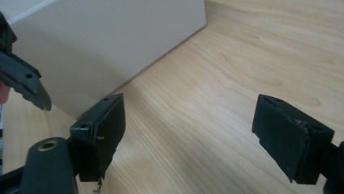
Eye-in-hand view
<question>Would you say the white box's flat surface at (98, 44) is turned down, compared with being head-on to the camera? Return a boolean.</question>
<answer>True</answer>
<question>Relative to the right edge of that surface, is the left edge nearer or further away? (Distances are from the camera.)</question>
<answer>Nearer.</answer>
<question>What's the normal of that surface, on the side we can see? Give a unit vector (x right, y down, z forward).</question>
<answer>(0.59, 0.53, -0.60)</answer>
